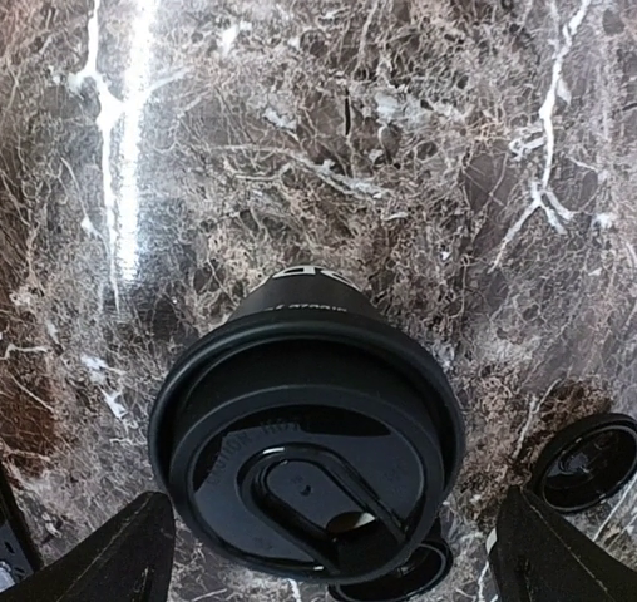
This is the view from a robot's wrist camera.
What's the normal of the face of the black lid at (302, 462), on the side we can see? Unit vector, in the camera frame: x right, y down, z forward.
[0.01, 0.39, -0.92]

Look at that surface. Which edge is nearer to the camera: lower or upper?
Upper

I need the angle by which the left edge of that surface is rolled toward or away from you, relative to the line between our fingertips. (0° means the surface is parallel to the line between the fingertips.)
3° toward

